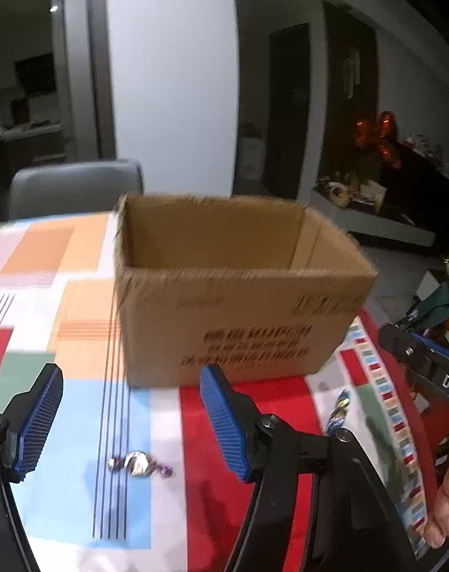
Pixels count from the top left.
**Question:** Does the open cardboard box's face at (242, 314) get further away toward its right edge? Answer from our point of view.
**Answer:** Yep.

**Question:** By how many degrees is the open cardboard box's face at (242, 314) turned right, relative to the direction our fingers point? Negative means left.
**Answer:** -2

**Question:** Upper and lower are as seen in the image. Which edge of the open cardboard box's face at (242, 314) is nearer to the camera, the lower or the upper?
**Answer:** The upper edge.

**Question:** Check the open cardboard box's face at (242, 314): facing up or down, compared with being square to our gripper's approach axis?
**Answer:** Down.

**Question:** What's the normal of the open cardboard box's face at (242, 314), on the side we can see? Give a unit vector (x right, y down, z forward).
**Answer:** x=0.23, y=0.64, z=-0.73

